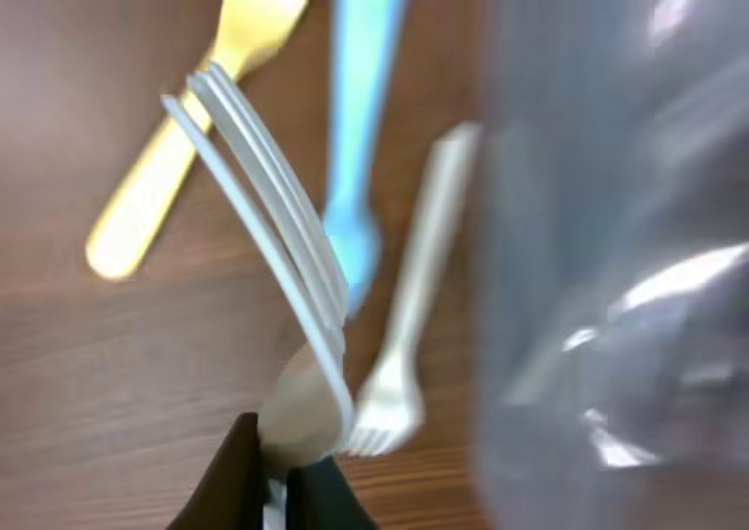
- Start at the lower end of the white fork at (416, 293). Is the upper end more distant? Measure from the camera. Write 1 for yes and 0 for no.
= 0
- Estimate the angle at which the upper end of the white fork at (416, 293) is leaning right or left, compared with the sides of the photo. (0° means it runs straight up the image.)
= 14 degrees right.
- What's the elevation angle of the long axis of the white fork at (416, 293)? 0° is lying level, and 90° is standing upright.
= 0 degrees.
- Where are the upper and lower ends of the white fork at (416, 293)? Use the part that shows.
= (458, 120) and (373, 463)
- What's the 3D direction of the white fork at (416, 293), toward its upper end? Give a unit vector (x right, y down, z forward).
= (0.18, -0.91, -0.36)
